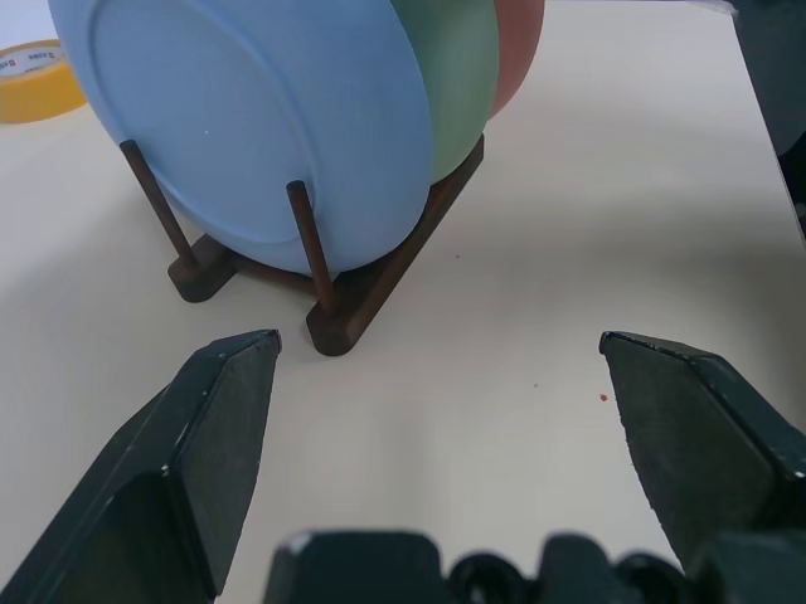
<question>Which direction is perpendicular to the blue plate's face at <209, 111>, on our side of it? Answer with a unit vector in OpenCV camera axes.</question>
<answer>[-0.44, 0.68, -0.58]</answer>
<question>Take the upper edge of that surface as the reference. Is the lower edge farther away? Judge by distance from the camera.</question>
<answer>yep</answer>
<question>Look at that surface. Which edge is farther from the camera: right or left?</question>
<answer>left</answer>
